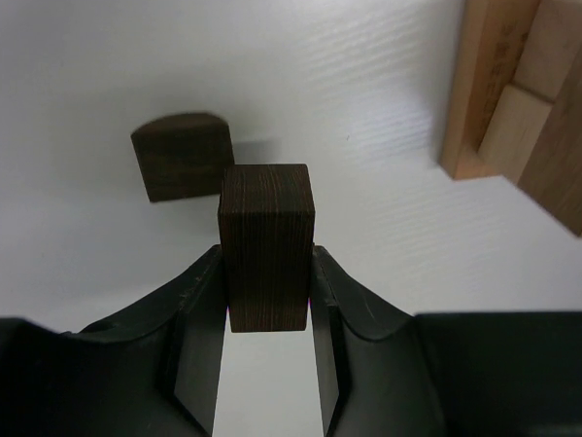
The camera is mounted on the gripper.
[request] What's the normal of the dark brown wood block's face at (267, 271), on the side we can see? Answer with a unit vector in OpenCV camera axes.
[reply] x=0.06, y=0.61, z=-0.79
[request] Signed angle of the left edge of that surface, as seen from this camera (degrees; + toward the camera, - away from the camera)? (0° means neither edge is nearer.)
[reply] 1
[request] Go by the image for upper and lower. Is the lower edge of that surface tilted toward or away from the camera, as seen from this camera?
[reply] Away from the camera
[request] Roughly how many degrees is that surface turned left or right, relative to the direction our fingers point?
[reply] Right by 2°
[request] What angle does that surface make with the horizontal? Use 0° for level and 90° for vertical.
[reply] 4°
